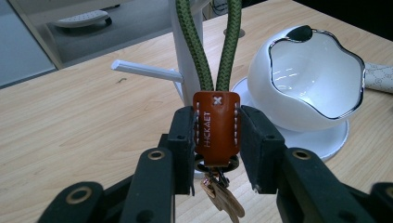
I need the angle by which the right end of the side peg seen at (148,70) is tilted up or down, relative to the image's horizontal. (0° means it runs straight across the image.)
10 degrees down
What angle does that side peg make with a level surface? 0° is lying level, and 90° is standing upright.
34 degrees
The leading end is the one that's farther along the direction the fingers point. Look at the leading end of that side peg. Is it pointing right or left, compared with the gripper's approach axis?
right
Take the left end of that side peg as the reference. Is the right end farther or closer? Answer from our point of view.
farther
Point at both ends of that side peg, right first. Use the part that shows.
(183,77) and (110,64)
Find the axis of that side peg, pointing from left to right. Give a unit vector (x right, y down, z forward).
x=0.70, y=0.01, z=0.71
